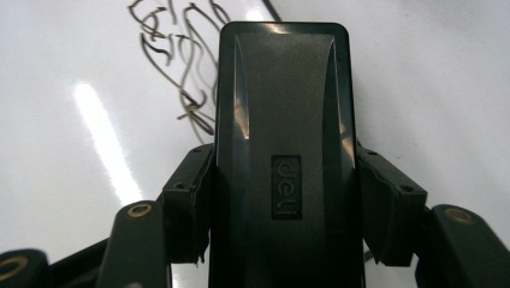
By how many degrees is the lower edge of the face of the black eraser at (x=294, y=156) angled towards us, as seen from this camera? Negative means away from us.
8
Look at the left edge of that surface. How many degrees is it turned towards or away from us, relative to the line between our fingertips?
2° away
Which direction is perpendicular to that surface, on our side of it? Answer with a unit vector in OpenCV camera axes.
x=-0.03, y=-0.19, z=-0.98
